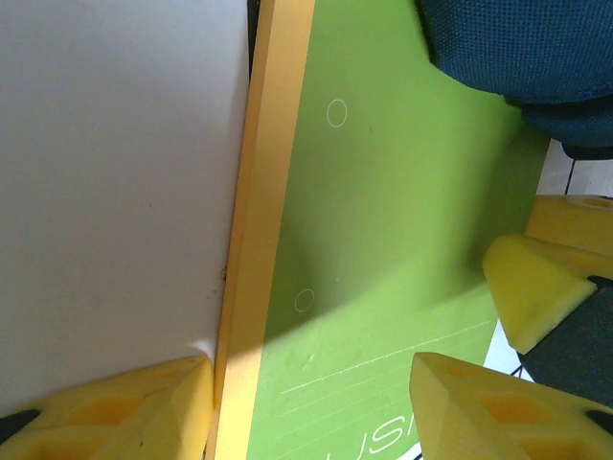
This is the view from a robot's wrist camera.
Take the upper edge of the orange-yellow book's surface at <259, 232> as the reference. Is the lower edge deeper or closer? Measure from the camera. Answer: Deeper.
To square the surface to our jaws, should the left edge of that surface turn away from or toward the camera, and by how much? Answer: Turn it 38° away from the camera.
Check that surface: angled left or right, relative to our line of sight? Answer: Right.
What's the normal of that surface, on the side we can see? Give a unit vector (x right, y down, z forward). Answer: (0.61, 0.29, -0.74)
